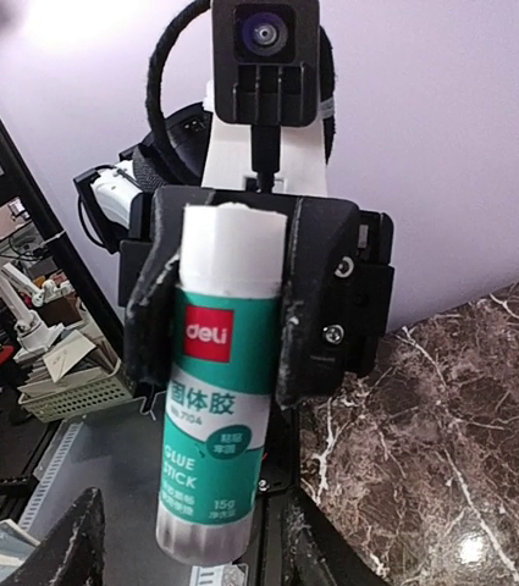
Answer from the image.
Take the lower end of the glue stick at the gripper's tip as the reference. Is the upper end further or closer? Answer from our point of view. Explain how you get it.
Ends: upper x=241, y=204; lower x=198, y=565
Axis, lower to upper (right, down, forward): x=0.11, y=-0.99, z=-0.10
Result: Closer

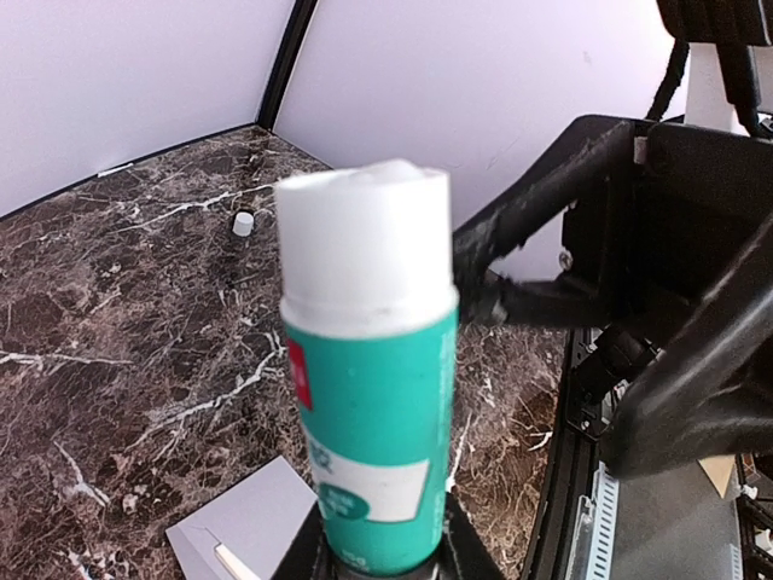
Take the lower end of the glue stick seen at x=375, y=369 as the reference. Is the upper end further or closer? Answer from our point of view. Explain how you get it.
Ends: upper x=359, y=162; lower x=393, y=575
Axis, lower to upper (right, down, forward): x=-0.06, y=-0.94, z=-0.34
Result: Closer

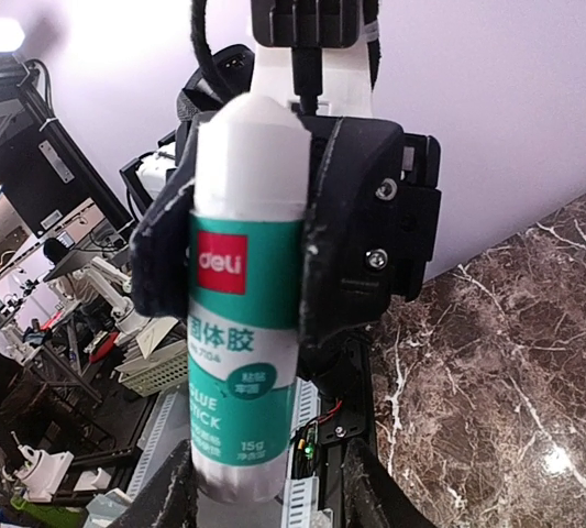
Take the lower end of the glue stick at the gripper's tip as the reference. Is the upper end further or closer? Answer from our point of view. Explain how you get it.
Ends: upper x=259, y=94; lower x=237, y=502
Axis, lower to upper (right, down, forward): x=0.08, y=-0.97, z=-0.21
Result: Closer

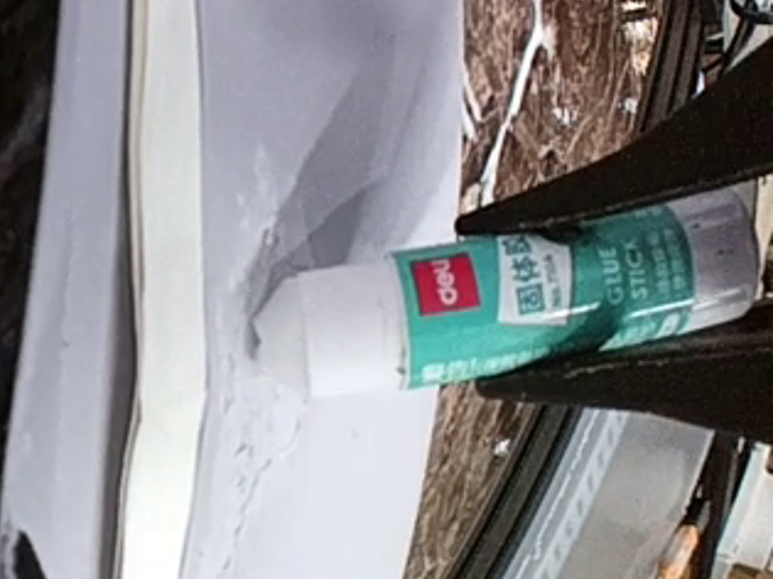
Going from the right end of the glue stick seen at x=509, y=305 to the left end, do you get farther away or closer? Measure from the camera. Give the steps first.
Ends: left x=257, y=347; right x=759, y=245
Axis, right to left (right, down, forward): x=-0.98, y=0.15, z=-0.12
Result: Closer

